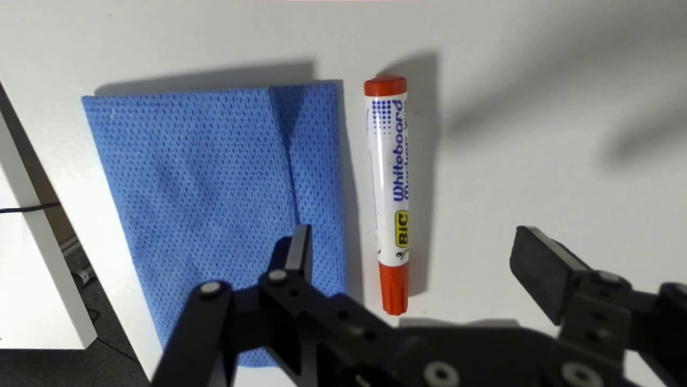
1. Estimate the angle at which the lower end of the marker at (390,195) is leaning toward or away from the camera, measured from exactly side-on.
29° away from the camera.
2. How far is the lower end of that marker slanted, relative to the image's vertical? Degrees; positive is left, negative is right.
-2
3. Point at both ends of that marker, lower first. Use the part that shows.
(395,315) and (385,75)
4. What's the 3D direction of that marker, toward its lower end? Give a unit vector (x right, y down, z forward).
(0.09, 0.90, 0.43)
